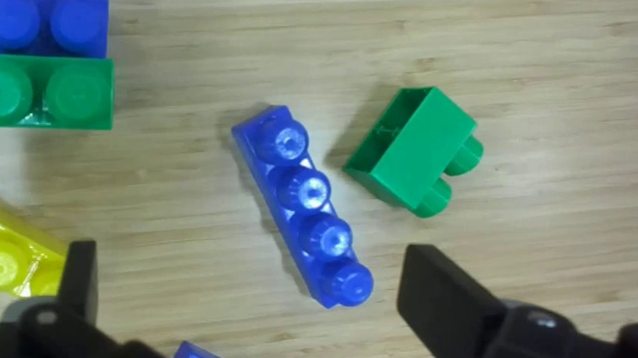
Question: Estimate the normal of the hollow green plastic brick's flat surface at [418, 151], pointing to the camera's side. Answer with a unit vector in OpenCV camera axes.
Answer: (0.45, 0.12, -0.89)

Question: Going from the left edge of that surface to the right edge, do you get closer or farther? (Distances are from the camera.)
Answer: farther

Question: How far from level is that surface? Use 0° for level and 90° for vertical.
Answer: 1°

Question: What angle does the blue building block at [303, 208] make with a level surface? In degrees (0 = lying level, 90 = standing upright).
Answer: 1°

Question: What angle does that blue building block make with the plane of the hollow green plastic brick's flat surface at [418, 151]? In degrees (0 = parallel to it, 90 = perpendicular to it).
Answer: 3°

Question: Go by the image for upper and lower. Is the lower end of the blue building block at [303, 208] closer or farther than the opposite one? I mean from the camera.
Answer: farther

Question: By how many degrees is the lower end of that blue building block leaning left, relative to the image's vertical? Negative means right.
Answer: -26

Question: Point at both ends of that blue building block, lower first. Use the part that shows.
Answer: [351, 307] and [258, 113]

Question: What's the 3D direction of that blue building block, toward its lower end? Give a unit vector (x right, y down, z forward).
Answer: (0.38, 0.85, 0.36)

